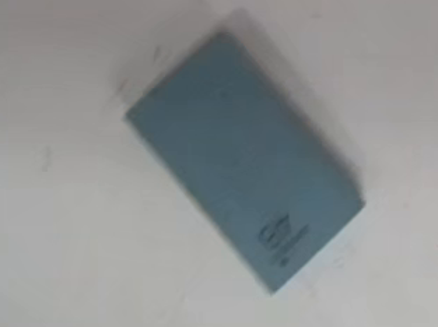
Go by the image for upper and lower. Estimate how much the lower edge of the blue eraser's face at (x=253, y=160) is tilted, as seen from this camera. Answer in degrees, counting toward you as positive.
-3
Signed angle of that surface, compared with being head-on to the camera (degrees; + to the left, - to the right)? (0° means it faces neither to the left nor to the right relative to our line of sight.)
3
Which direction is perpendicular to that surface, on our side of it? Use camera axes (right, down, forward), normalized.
(-0.08, 0.05, -1.00)
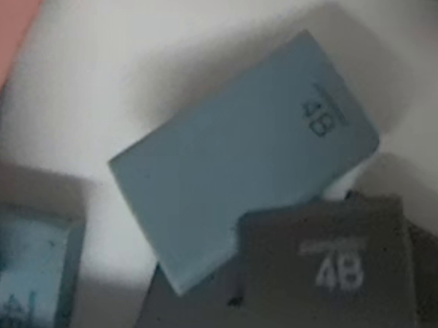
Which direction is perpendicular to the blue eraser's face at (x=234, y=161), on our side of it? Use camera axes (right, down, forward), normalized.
(-0.11, -0.11, -0.99)
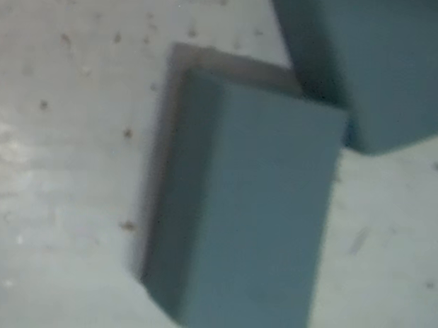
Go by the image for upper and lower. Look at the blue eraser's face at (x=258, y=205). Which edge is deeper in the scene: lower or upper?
The lower edge.
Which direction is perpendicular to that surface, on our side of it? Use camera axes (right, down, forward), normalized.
(0.66, 0.36, -0.66)
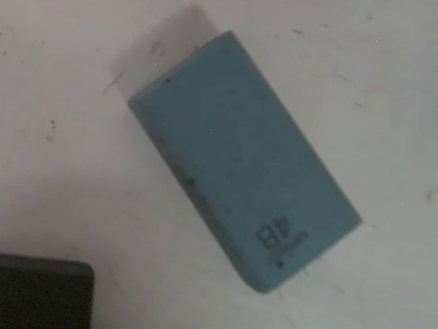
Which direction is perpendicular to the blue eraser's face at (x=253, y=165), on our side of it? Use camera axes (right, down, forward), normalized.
(0.34, 0.08, -0.94)
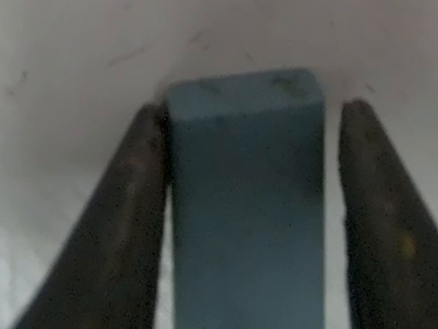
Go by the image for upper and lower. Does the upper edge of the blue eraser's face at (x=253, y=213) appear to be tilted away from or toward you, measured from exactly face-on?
Toward me.
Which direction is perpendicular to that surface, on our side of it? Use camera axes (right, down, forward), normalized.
(0.13, 0.59, -0.80)
